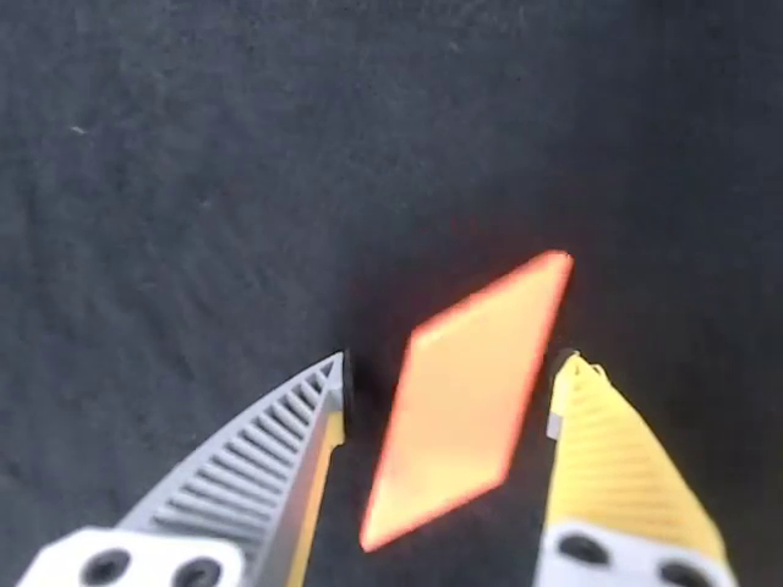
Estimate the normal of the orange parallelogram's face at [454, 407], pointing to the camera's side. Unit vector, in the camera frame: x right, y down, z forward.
(-0.01, 0.20, -0.98)
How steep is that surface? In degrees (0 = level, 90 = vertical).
2 deg.
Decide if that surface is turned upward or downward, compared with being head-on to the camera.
Down.
